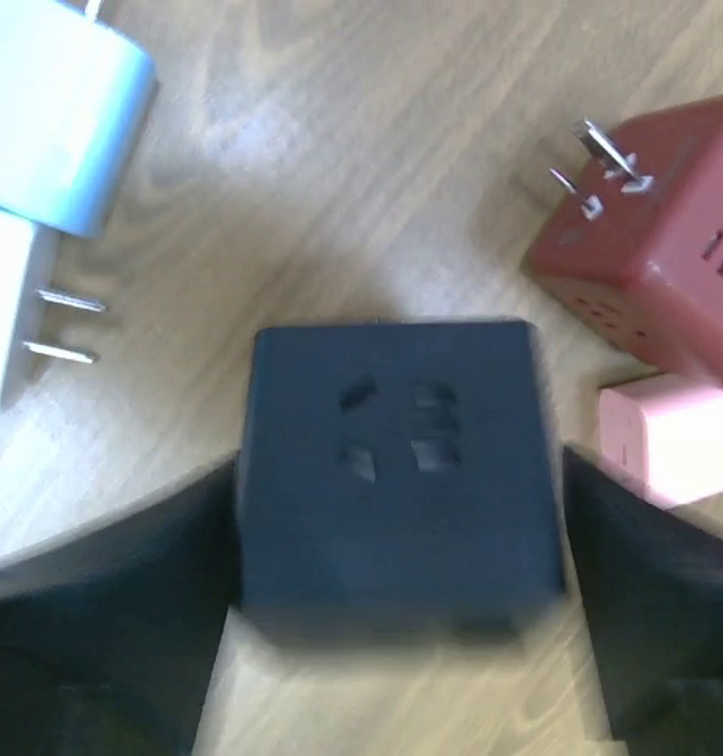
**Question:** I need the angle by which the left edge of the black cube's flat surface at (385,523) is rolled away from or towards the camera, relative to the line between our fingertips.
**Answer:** Towards the camera by 4 degrees

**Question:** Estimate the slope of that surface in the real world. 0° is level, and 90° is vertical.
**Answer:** 45 degrees

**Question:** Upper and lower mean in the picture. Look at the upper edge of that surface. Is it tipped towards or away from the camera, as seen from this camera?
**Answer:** Away from the camera

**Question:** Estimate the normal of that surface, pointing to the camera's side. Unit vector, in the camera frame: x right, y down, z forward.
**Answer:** (-0.03, -0.49, -0.87)

